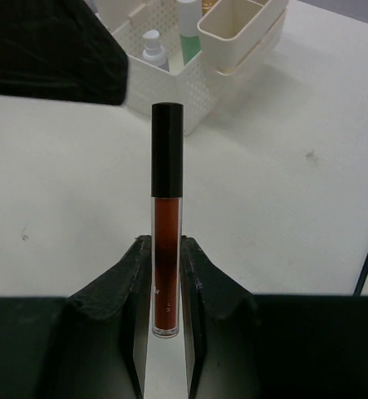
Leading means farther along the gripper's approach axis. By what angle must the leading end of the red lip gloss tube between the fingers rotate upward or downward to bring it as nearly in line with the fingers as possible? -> Turn it down by 50°
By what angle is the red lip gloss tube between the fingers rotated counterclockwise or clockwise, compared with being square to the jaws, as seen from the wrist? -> 0°
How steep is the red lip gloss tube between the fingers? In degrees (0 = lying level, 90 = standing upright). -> 38°
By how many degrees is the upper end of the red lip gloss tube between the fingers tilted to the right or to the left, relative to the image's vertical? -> 0°
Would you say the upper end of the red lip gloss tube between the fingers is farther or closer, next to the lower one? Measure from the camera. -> Closer
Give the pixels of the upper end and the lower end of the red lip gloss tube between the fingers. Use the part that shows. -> [165, 103] and [167, 337]
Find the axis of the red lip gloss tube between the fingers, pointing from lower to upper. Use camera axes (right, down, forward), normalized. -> [0.00, -0.99, -0.16]
